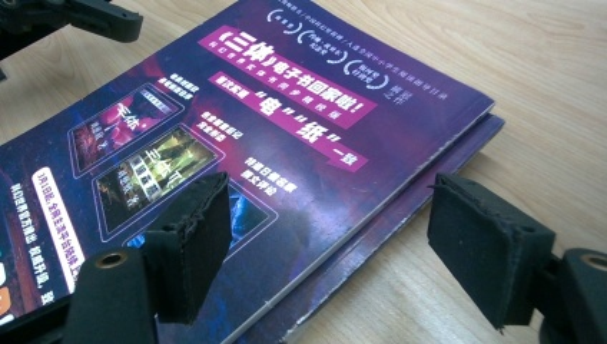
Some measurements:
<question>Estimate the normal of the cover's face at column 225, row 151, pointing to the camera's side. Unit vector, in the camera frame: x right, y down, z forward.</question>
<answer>(-0.15, -0.51, -0.85)</answer>
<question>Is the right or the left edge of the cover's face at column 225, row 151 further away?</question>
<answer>The left edge</answer>
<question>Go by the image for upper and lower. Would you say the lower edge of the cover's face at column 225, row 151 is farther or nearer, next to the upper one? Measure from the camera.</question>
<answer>Nearer</answer>
